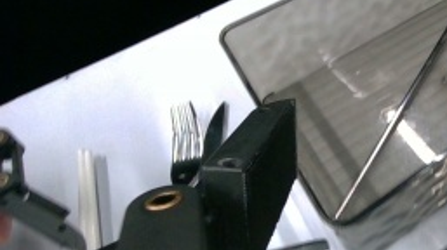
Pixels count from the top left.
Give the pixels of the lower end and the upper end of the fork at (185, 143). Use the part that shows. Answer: (185, 183) and (185, 103)
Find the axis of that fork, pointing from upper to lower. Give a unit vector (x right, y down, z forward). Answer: [0.06, 0.82, -0.56]
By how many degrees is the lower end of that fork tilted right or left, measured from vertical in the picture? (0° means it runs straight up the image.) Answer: 0 deg
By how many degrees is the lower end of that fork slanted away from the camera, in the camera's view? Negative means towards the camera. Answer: -33
